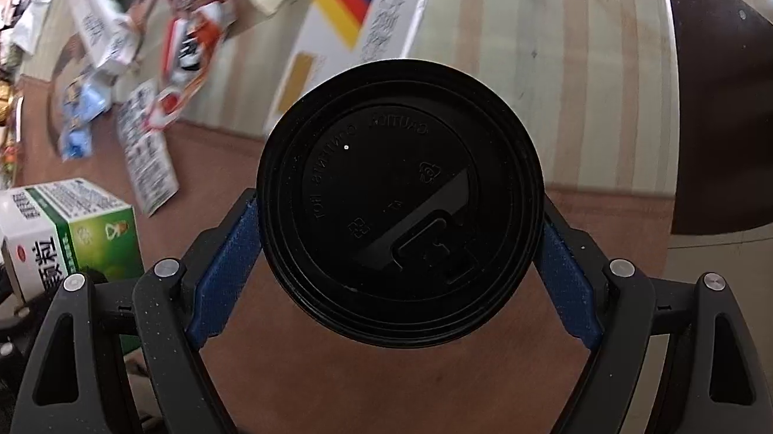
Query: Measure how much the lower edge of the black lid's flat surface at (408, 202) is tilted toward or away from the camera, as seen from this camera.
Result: Away by 6°.
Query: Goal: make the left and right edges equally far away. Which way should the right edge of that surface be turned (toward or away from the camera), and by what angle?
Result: Turn it away from the camera by 4°.
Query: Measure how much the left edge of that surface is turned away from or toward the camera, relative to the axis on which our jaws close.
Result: Away by 6°.
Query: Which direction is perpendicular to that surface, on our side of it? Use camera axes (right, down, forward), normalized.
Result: [-0.13, 0.15, -0.98]
